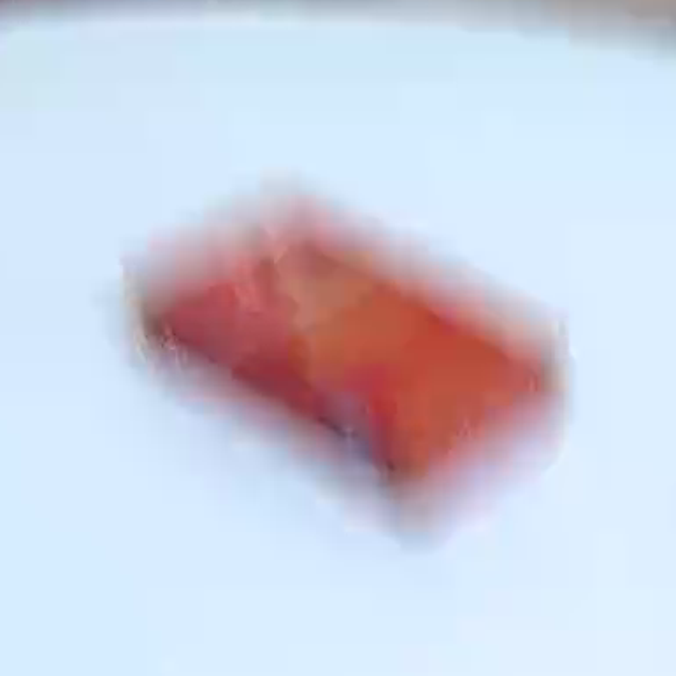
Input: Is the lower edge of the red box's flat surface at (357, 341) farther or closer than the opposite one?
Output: closer
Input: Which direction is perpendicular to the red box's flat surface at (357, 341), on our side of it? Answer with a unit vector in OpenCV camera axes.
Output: x=0.11, y=-0.76, z=-0.64
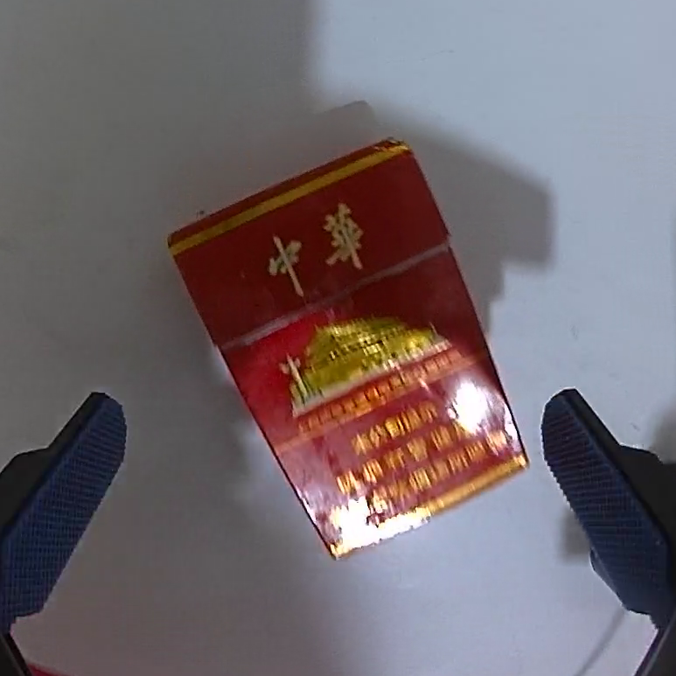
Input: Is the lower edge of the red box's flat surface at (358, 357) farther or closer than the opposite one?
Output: farther
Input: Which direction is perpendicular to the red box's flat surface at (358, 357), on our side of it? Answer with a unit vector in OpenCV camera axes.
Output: x=0.13, y=0.26, z=-0.96
